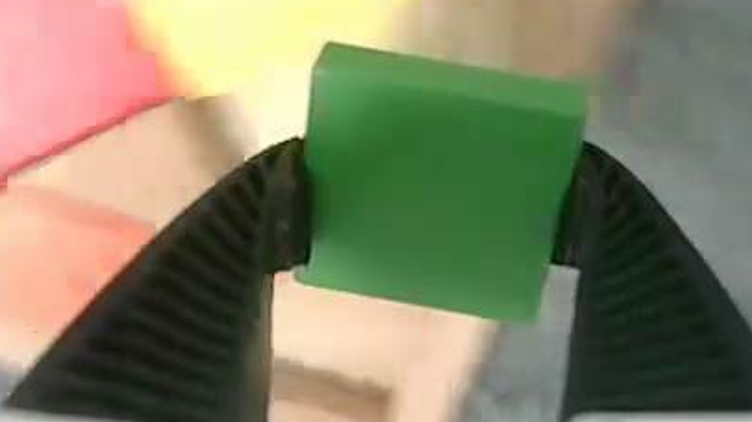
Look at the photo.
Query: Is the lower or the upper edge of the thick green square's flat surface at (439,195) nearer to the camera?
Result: the upper edge
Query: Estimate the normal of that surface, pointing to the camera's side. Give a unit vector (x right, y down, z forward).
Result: [-0.12, 0.53, -0.84]
